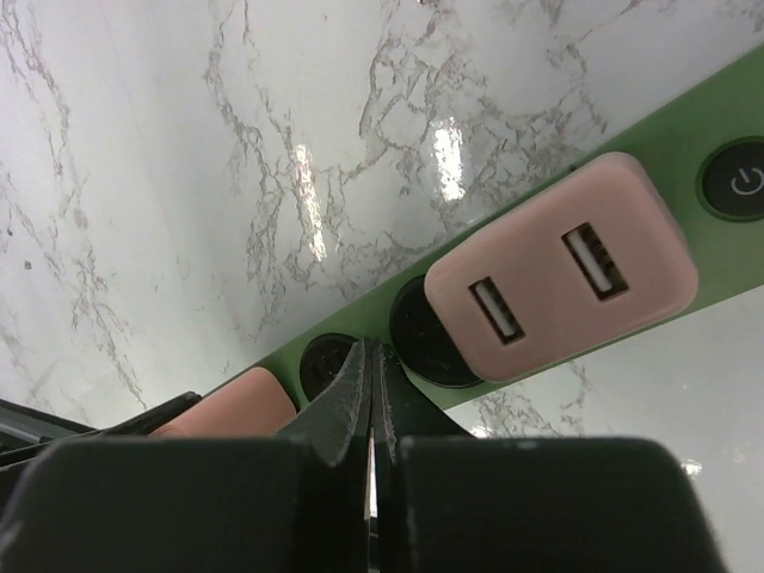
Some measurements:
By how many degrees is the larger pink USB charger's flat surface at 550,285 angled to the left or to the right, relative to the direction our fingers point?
28° to the left.
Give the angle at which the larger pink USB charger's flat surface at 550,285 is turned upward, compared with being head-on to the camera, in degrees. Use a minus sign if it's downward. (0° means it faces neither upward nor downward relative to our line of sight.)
-17
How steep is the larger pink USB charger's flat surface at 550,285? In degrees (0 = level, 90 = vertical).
5°.
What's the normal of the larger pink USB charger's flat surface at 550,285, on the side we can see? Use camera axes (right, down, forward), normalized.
x=-0.41, y=0.30, z=-0.86
